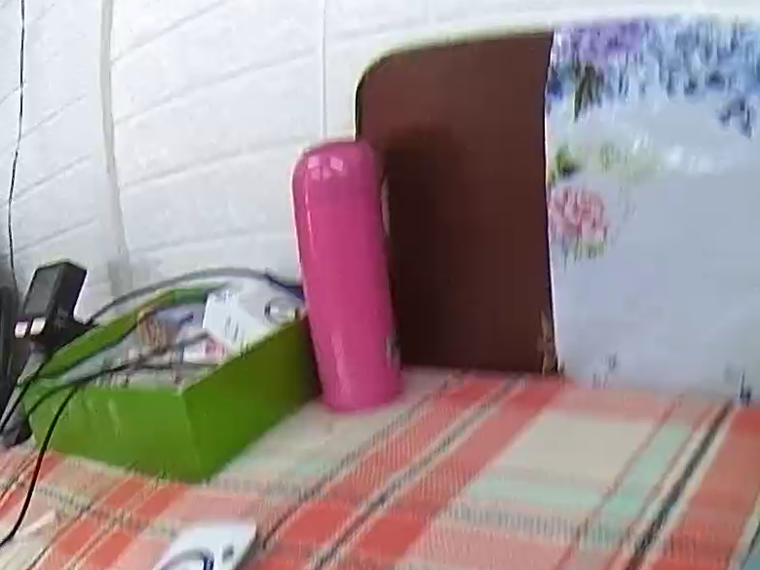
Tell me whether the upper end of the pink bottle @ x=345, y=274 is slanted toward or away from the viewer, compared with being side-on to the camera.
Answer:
toward the viewer
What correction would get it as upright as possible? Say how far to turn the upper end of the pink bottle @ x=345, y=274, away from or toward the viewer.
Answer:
turn it 5° toward the viewer
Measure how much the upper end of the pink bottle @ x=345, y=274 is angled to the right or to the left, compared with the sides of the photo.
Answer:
5° to the left
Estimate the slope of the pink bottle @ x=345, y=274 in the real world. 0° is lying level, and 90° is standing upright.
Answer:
84°
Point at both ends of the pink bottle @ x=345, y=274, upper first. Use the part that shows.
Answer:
x=338, y=138 and x=362, y=411
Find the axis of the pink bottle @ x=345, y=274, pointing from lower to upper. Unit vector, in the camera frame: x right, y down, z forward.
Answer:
(-0.13, -0.98, -0.17)
